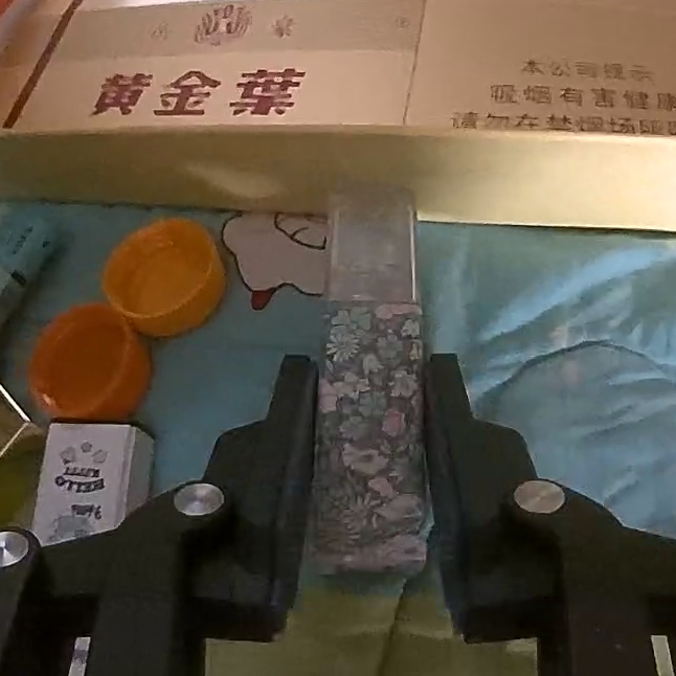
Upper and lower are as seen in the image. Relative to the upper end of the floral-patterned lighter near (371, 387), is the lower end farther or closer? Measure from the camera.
Closer
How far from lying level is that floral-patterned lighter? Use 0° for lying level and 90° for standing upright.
2°
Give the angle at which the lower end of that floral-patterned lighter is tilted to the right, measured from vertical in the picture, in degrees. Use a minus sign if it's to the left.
0
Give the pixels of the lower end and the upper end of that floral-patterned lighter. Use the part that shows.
(372, 578) and (370, 194)
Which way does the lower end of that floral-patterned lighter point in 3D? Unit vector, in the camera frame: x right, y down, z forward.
x=-0.02, y=0.88, z=-0.48
